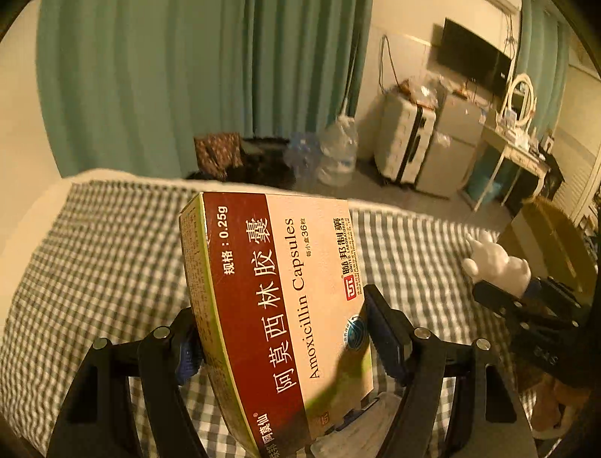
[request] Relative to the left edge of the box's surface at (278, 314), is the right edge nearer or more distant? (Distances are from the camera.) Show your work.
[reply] Normal (right, down, forward): x=0.58, y=-0.23, z=-0.78
Result: more distant
